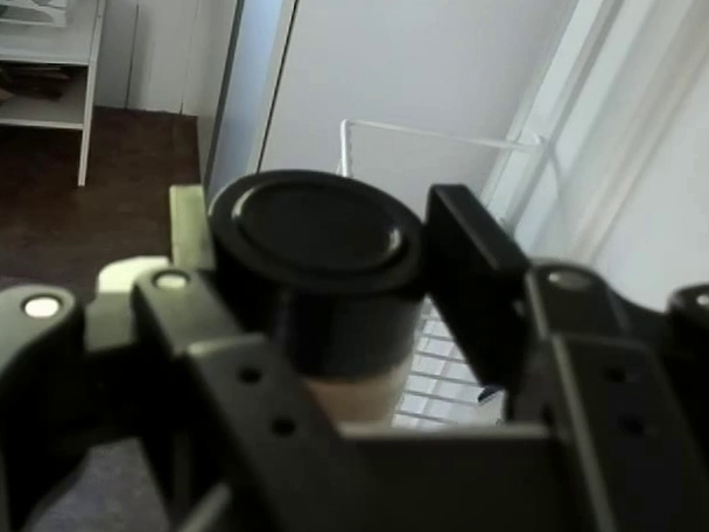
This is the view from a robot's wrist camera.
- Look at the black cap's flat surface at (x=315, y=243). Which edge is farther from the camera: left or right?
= The right edge.
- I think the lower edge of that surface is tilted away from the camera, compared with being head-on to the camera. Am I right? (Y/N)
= N
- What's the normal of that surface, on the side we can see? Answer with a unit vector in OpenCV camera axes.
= (0.20, -0.82, -0.54)
